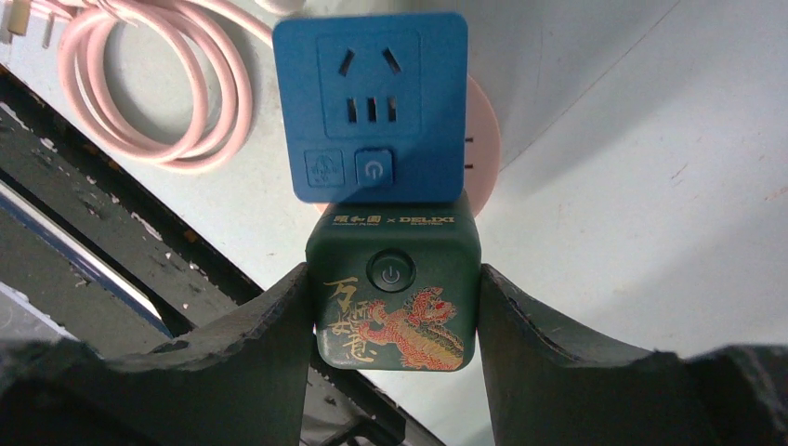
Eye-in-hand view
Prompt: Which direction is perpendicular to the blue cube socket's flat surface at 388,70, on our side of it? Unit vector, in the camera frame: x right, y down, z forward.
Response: x=-0.07, y=0.38, z=-0.92

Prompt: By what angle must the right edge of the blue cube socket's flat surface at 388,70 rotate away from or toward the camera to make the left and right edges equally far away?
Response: turn it away from the camera by 5°

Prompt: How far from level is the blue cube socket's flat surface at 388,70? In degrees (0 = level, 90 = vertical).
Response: 2°

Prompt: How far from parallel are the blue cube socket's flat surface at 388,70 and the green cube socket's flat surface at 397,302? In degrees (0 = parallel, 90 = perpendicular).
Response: 3°

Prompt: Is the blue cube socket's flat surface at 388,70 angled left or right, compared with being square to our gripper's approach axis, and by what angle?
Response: left by 4°

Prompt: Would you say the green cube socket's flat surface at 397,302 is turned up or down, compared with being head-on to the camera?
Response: down

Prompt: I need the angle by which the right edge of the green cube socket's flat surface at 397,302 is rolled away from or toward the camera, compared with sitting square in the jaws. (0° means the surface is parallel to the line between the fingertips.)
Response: toward by 3°

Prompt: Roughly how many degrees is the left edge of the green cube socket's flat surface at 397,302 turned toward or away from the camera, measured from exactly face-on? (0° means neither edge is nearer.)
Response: away by 4°

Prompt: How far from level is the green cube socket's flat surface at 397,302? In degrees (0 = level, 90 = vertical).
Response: 4°

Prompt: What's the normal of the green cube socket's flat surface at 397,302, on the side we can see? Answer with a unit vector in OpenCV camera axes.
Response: x=-0.06, y=0.33, z=-0.94

